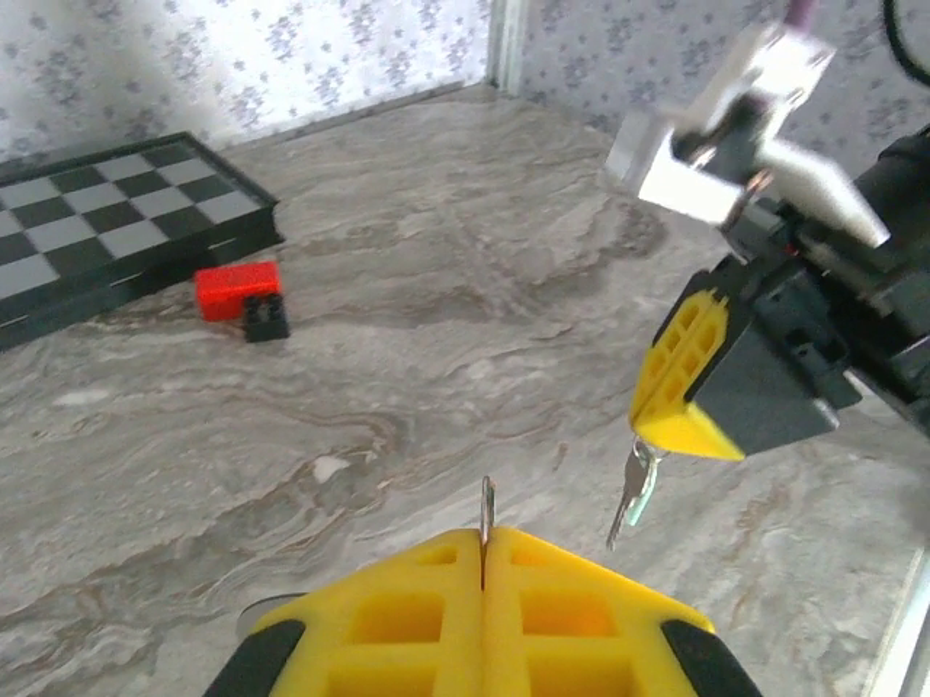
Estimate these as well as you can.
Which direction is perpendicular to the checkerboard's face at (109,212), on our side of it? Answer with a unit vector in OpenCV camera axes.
[0.07, -0.72, -0.69]
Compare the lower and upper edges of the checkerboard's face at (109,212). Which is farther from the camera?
the upper edge
